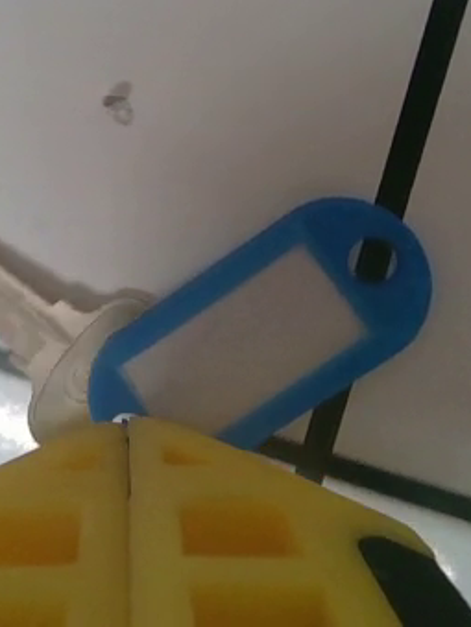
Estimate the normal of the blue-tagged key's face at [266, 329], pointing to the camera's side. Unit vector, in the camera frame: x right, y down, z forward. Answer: (-0.07, 0.28, -0.96)
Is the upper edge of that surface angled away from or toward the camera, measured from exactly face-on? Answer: toward the camera
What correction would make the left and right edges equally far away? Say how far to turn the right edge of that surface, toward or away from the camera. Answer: turn it away from the camera by 2°
